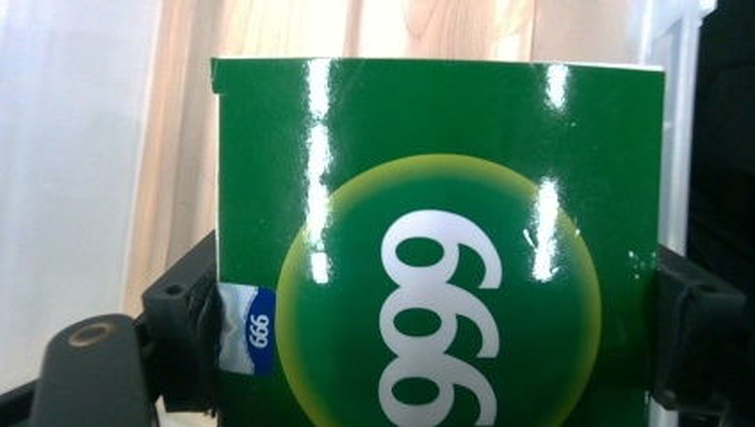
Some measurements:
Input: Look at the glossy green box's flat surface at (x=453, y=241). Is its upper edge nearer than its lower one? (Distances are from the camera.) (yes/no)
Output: Yes
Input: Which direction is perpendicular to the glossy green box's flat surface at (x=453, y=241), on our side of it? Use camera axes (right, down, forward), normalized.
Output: x=-0.04, y=0.07, z=-1.00
